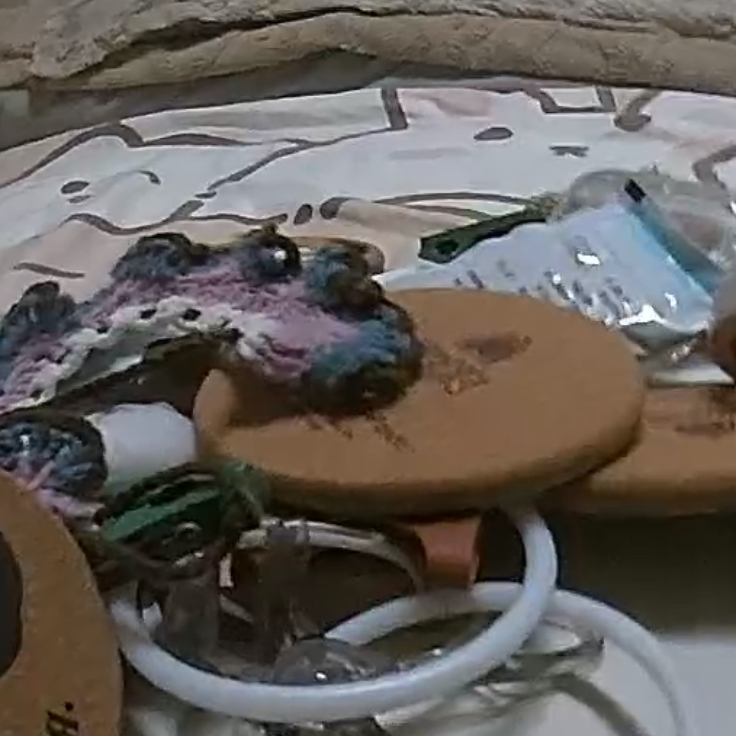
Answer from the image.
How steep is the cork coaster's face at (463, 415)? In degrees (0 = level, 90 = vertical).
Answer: 4°.
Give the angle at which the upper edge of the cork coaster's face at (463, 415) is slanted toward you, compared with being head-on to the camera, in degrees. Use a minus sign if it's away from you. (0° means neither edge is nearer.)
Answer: -58
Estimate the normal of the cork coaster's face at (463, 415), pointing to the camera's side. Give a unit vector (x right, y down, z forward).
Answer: x=-0.10, y=-0.88, z=-0.47
